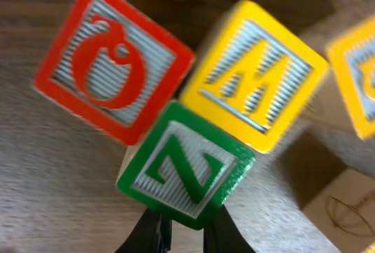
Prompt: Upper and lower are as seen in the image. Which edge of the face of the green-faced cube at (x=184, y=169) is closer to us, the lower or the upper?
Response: upper

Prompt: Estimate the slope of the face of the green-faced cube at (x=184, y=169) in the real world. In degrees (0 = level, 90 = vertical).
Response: 3°

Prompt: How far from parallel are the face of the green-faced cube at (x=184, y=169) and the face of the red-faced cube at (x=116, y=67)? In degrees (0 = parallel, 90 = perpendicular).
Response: 7°

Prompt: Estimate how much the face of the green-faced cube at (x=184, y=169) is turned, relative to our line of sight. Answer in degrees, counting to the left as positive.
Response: -7

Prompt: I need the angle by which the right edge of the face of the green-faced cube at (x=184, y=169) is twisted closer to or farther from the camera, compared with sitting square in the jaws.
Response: farther by 5°

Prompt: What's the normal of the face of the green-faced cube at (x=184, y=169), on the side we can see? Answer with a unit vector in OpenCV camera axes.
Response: x=0.12, y=0.29, z=-0.95

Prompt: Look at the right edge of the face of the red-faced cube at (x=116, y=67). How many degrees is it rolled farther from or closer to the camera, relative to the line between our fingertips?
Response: farther by 4°

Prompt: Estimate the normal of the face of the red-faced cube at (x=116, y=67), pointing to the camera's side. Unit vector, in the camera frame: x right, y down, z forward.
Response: x=0.11, y=0.18, z=-0.98

